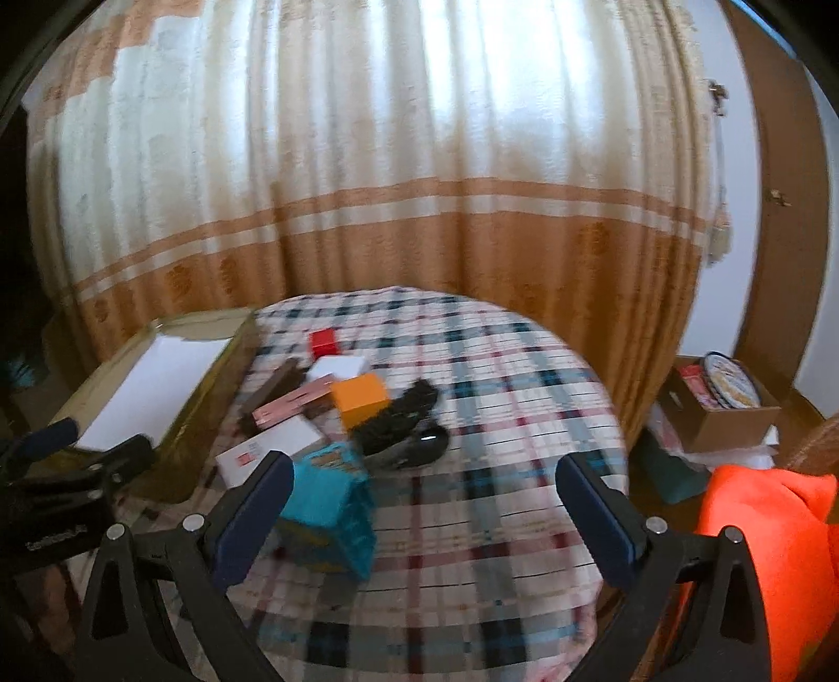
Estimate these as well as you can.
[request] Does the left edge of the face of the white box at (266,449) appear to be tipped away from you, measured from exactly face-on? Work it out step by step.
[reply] Normal (right, down, forward): [-0.07, -0.88, -0.46]
Result: yes
